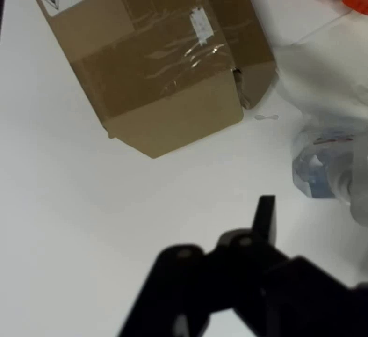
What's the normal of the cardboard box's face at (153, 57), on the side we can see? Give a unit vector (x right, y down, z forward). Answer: x=-0.36, y=0.22, z=-0.91
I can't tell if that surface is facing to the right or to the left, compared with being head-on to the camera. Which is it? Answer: left
